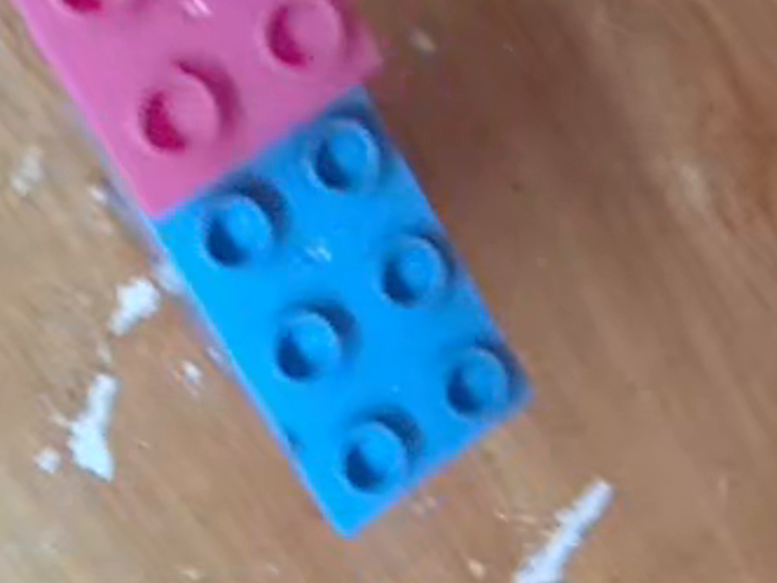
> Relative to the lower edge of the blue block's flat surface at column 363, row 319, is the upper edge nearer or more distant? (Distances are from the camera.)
Nearer
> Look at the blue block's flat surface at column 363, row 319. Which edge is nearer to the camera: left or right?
Left
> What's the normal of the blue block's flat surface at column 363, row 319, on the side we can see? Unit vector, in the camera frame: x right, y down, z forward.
[0.26, 0.21, -0.94]
